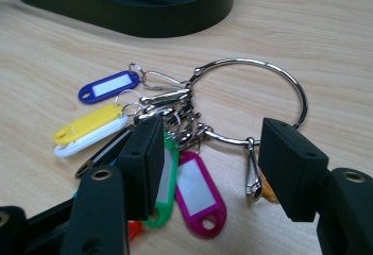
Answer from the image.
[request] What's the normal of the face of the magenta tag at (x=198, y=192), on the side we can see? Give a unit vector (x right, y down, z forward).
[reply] [-0.07, -0.58, -0.82]
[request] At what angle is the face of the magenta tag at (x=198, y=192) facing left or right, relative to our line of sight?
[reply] Left by 2°
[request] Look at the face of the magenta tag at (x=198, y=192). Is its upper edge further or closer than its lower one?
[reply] Further
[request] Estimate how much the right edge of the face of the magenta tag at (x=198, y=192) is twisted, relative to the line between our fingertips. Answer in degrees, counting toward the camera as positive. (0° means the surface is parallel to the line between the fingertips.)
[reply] 3
